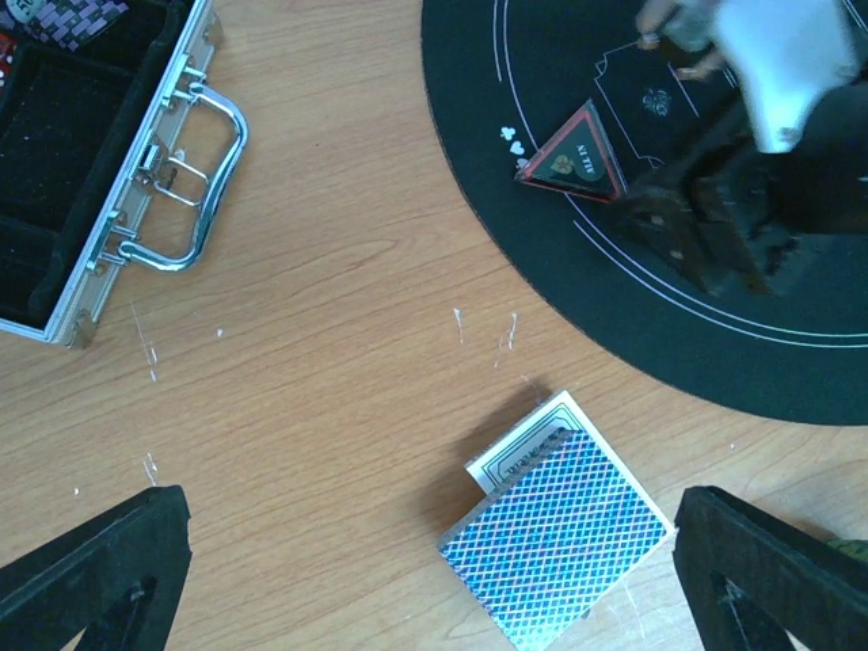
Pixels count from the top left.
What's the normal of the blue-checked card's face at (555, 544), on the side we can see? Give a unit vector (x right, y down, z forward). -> [0.05, -0.16, -0.99]
